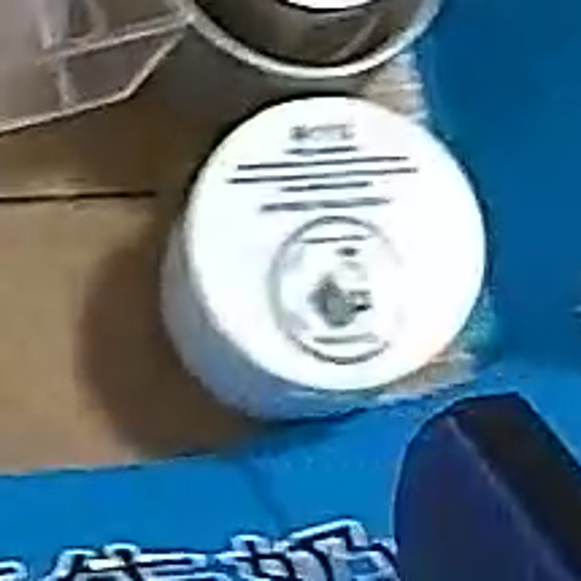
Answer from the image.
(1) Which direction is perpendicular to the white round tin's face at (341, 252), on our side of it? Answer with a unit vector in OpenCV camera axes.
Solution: [0.23, -0.22, -0.95]
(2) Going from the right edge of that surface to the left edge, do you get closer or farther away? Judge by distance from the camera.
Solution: Closer
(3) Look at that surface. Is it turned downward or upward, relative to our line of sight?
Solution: Upward
